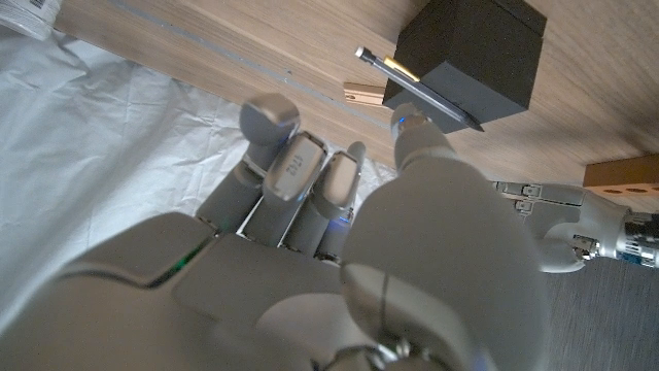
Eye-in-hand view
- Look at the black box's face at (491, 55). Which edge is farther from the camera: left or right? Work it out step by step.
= Normal (right, down, forward): x=0.27, y=-0.02, z=-0.96
Result: Right.
